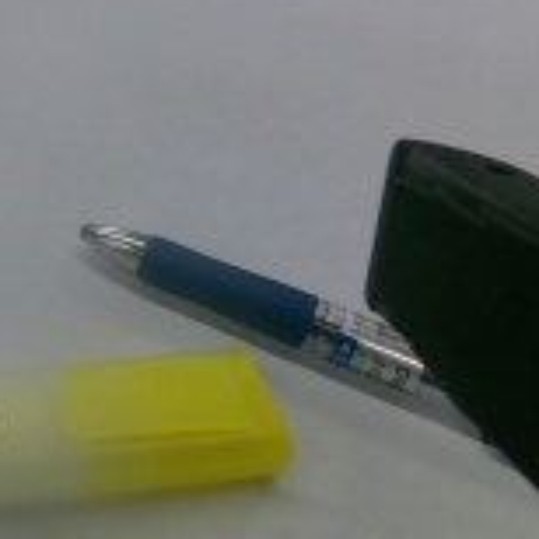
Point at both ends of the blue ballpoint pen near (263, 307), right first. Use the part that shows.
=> (489, 405) and (82, 228)
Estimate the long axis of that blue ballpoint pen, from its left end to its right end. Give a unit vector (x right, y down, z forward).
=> x=0.93, y=0.38, z=0.02
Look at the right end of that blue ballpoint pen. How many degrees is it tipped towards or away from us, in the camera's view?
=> away from us by 2 degrees
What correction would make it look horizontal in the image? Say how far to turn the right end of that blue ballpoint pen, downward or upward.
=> turn it upward by 24 degrees
